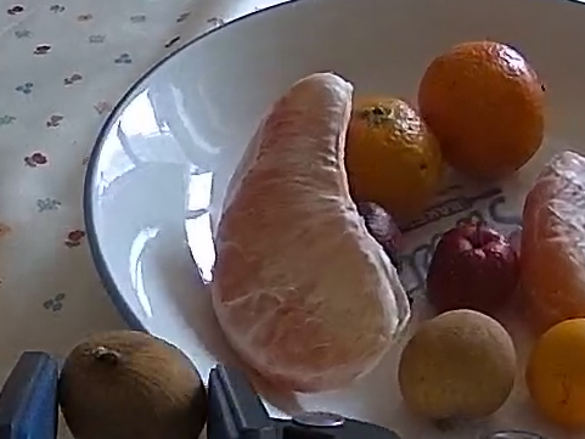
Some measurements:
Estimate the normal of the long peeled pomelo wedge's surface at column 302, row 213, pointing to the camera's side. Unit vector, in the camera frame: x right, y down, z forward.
[-0.36, -0.55, -0.76]
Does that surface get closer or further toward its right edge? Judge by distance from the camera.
Closer
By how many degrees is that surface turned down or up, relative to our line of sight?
36° up
